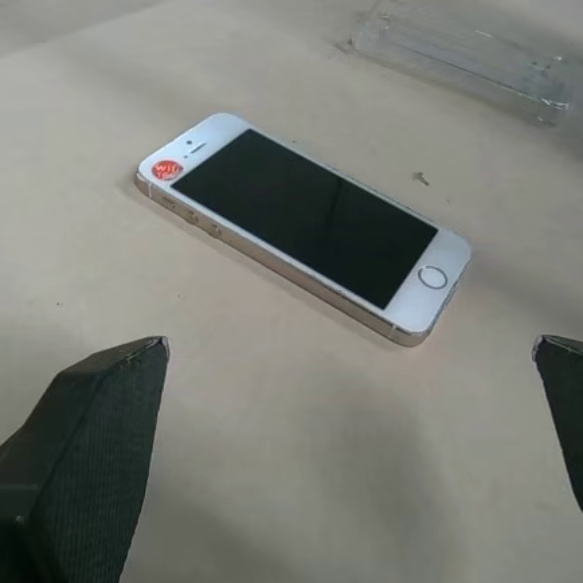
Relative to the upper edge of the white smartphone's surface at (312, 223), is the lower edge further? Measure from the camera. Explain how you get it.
Normal (right, down, forward): [0.17, -0.64, -0.75]
Result: no
